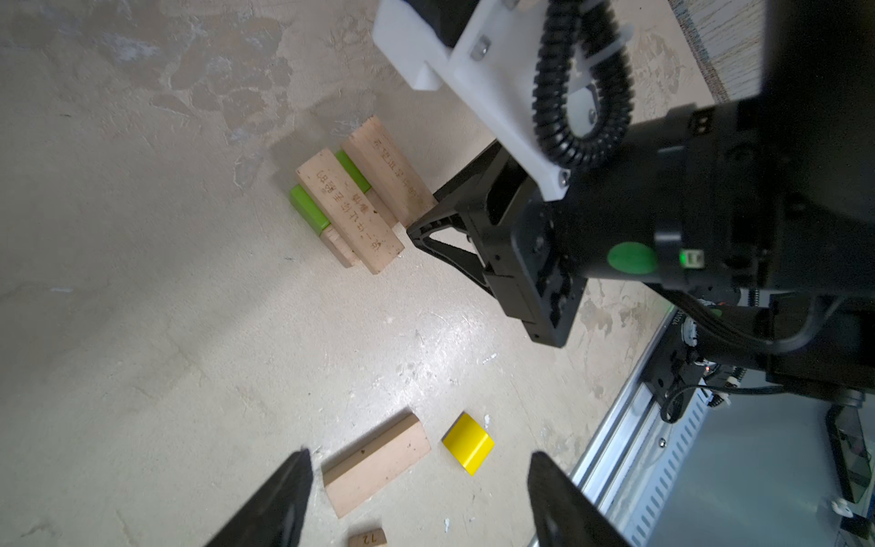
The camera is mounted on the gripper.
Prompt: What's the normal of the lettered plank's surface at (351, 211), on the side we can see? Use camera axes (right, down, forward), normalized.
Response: [0.42, -0.03, -0.91]

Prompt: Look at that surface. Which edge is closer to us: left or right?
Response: Left.

